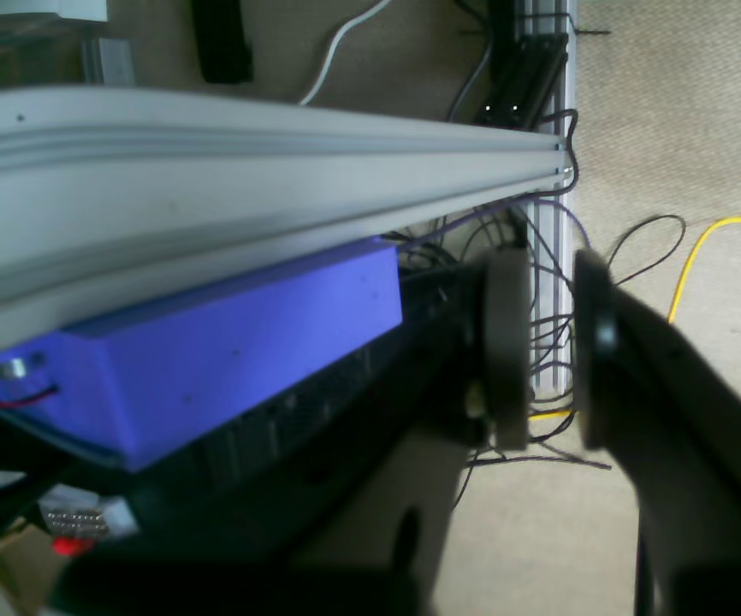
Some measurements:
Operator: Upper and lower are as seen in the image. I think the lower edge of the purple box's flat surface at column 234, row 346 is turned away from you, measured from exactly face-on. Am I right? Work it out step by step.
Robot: Normal (right, down, forward): (0.78, 0.09, -0.61)
Result: Yes
